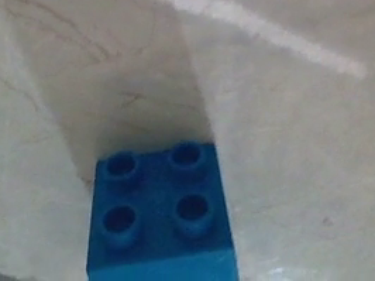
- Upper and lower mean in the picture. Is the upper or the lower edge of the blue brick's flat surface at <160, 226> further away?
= The upper edge.
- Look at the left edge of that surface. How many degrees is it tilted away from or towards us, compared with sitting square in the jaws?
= 4° away from us.
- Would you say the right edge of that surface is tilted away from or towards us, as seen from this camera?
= Towards us.
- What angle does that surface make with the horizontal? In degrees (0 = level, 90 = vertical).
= 85°.
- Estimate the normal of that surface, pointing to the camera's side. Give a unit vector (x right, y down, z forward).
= x=-0.09, y=-0.68, z=-0.73
